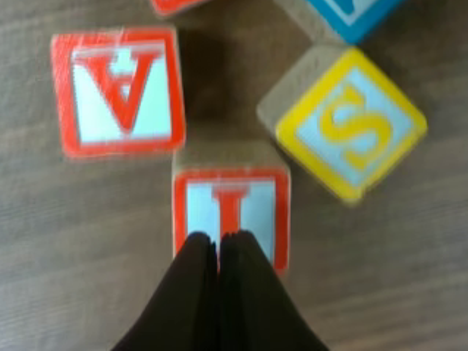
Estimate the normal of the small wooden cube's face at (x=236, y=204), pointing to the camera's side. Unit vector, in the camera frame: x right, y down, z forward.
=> (0.11, 0.36, -0.93)
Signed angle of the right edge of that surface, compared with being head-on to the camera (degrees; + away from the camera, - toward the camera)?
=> 7
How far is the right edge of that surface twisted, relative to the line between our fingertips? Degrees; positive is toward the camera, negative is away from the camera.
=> -5
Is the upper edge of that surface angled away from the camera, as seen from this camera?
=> Nope.
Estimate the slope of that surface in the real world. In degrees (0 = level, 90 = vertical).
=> 3 degrees.
